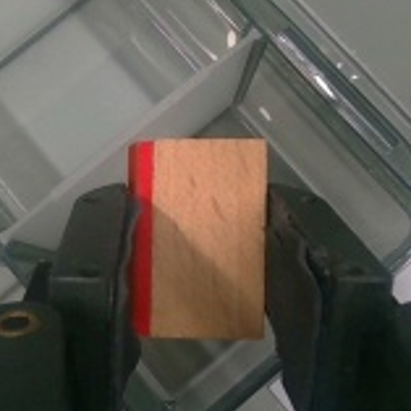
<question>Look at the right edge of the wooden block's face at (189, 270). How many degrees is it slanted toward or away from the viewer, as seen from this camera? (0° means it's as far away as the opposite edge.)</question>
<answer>11° away</answer>
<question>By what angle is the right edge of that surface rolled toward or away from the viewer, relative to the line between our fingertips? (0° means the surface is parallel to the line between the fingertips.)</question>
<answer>6° away</answer>
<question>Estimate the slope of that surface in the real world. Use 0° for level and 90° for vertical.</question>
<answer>24°</answer>
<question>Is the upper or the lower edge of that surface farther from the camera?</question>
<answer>lower</answer>
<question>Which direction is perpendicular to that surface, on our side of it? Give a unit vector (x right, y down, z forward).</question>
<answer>x=0.20, y=0.28, z=-0.94</answer>
